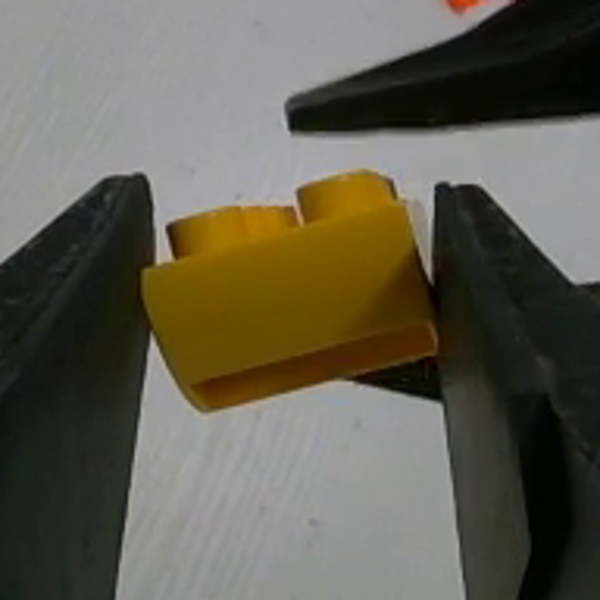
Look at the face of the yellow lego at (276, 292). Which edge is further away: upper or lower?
Lower
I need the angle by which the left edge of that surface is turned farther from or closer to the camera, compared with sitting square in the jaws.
2 degrees closer
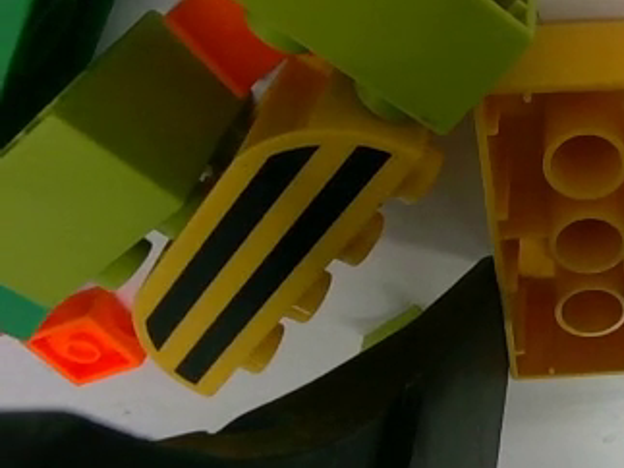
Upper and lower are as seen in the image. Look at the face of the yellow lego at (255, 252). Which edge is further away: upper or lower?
Lower
